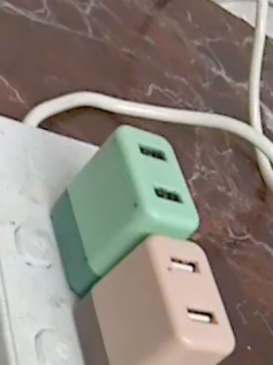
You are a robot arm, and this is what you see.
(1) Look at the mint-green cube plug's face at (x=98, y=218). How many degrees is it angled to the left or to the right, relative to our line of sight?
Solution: 53 degrees to the left.
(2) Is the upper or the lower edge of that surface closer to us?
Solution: The lower edge.
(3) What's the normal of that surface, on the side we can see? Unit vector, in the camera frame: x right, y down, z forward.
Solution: (-0.75, -0.20, -0.63)
